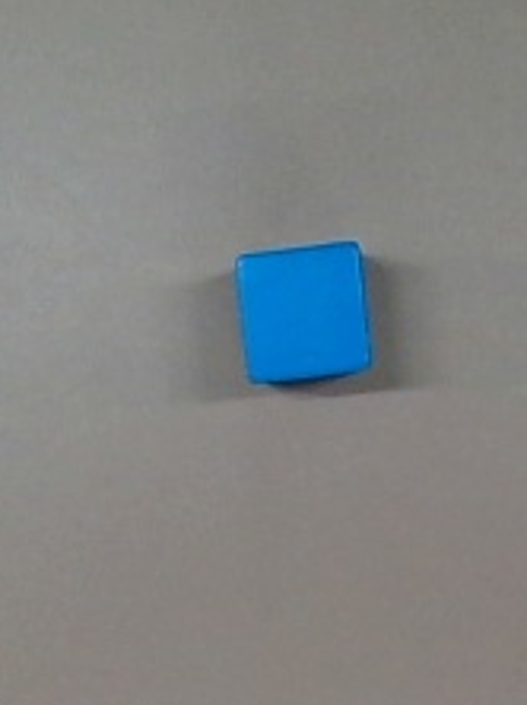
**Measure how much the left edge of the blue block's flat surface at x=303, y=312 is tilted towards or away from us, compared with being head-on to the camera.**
Away from us by 3°

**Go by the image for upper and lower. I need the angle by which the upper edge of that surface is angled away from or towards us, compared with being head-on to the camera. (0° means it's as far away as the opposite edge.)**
Away from us by 3°

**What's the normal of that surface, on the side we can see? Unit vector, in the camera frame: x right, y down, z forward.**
x=-0.08, y=-0.02, z=-1.00

